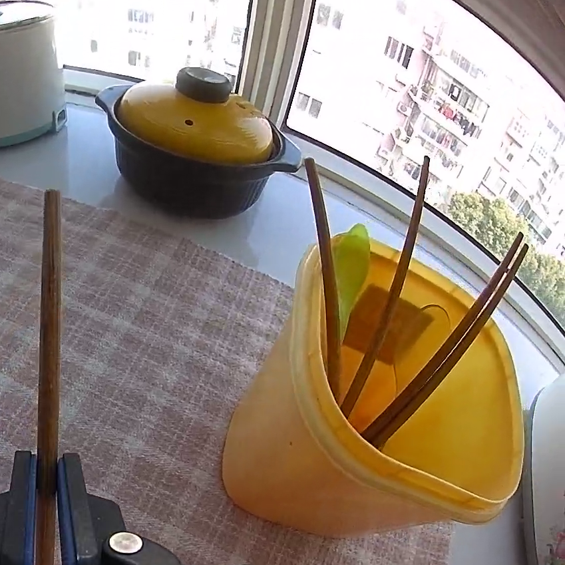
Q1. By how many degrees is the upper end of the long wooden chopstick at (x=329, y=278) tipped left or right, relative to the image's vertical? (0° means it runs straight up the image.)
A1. left by 6 deg

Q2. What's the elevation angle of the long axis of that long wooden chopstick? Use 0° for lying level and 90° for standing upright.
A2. 52 deg

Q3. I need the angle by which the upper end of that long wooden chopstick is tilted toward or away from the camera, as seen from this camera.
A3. toward the camera by 25 deg

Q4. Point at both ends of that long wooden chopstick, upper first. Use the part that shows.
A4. (x=308, y=158) and (x=332, y=400)

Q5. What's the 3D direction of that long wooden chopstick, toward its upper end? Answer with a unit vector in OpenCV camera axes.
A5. (-0.13, -0.91, -0.40)

